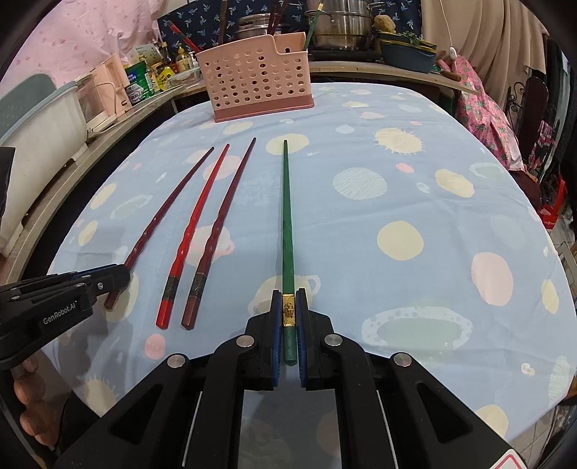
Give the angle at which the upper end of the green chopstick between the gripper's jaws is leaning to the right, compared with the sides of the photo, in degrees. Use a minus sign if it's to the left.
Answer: -1
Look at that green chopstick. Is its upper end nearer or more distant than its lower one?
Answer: more distant
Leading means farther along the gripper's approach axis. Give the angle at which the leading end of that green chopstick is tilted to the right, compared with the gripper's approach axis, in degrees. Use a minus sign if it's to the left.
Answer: -2
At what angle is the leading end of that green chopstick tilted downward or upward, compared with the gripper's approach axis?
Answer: 34° up
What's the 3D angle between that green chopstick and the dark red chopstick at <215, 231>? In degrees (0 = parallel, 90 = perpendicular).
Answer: 7°
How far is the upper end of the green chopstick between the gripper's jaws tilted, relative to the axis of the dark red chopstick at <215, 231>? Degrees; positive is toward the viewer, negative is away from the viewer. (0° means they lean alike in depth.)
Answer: -4
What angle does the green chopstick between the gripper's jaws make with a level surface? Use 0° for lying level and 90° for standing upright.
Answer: 3°
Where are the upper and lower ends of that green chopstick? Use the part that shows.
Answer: <285, 140> and <290, 366>
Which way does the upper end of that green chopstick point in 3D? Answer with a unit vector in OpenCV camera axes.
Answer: [-0.02, -0.73, 0.69]
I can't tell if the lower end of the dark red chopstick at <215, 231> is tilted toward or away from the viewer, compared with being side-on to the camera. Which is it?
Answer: toward
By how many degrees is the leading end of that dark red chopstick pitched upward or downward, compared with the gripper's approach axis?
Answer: 37° up
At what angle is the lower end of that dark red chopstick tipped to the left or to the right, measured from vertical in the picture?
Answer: 20° left
